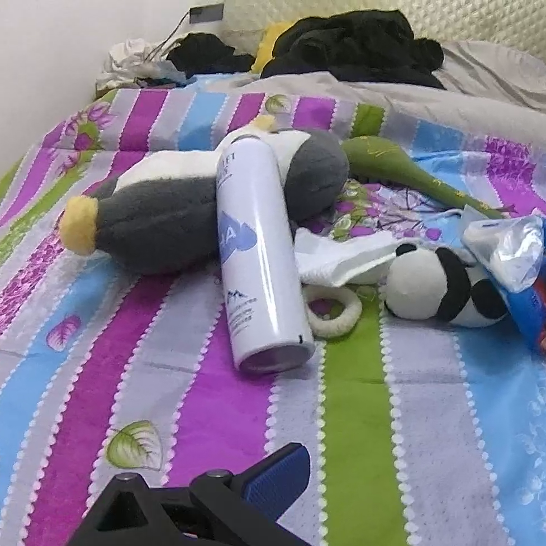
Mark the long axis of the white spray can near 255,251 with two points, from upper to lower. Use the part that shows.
243,129 and 277,372
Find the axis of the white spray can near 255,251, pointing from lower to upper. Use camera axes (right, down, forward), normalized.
x=-0.17, y=-0.83, z=0.52
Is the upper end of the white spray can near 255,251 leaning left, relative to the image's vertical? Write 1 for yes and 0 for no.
1
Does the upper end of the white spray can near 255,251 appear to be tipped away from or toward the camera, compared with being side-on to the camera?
Away.
